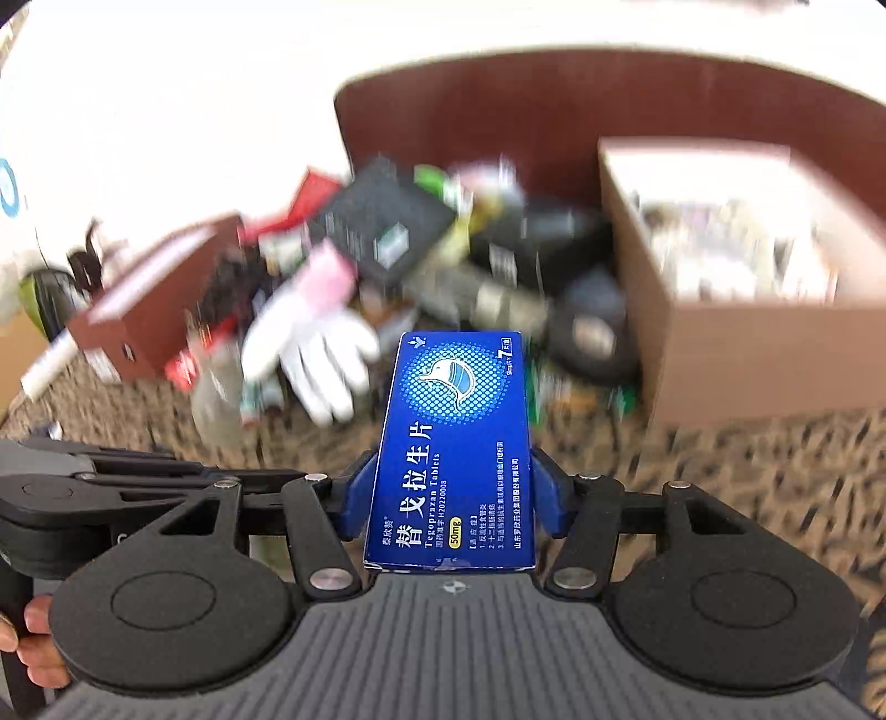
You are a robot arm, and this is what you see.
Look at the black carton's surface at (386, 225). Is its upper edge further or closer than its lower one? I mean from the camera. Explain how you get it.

Normal (right, down, forward): (0.07, -0.17, -0.98)
Result: Further

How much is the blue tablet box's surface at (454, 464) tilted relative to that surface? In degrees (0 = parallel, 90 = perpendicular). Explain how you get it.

Normal (right, down, forward): (-0.09, -0.67, -0.73)
Other normal: (0.07, -0.17, -0.98)
Result: 34 degrees

